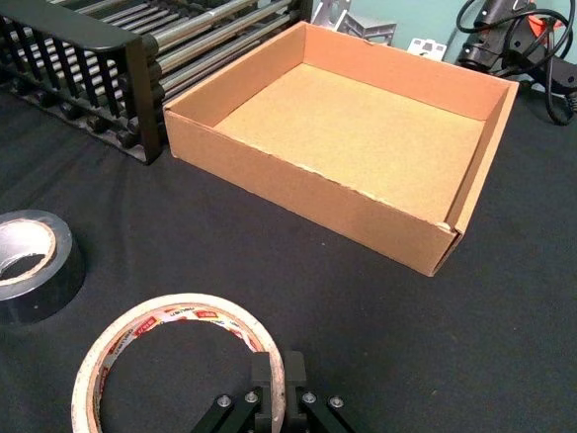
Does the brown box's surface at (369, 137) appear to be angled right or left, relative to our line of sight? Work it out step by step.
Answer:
Normal (right, down, forward): x=0.09, y=-0.70, z=-0.71
Result: Right.
